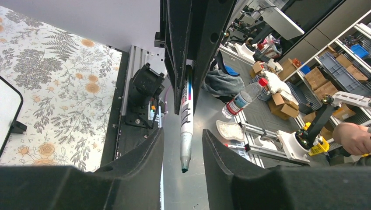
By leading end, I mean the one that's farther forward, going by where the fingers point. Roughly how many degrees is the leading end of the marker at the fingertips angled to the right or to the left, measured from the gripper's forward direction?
2° right
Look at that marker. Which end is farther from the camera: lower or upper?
Upper
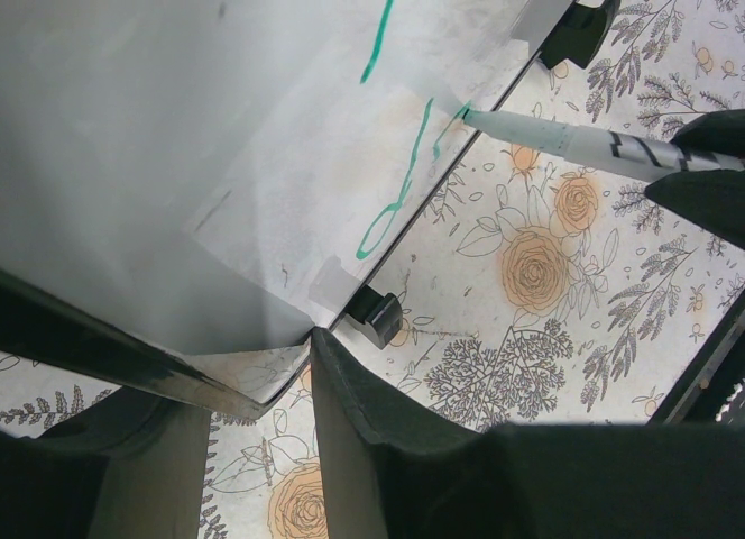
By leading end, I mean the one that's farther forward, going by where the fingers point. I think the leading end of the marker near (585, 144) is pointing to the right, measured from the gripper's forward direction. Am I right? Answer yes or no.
No
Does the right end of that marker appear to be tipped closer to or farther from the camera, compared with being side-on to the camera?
Closer
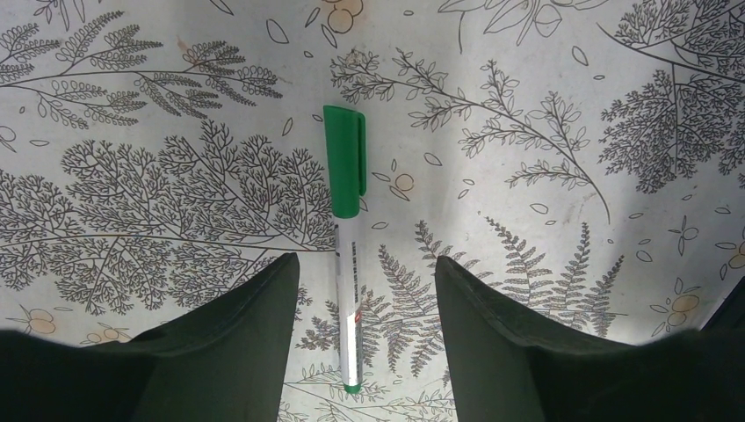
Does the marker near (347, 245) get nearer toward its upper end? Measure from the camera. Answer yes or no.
Yes
